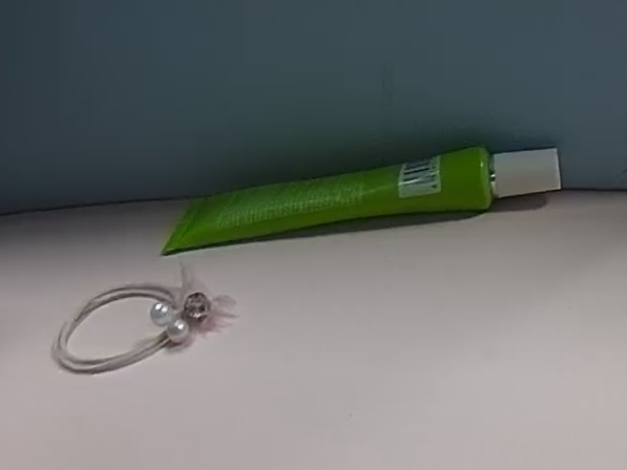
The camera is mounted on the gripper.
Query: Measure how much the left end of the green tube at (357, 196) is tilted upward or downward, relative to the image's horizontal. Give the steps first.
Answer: Ends: left (160, 233); right (558, 168)
Result: down by 9 degrees
